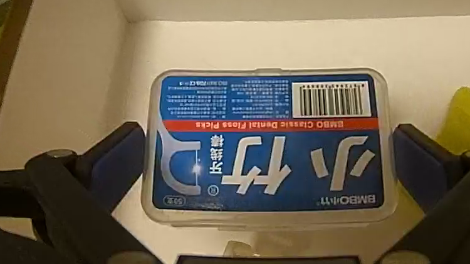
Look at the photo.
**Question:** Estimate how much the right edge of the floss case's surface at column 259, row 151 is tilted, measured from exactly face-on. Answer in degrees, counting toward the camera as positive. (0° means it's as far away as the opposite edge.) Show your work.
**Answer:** Normal (right, down, forward): x=-0.11, y=-0.28, z=-0.95
Result: 3

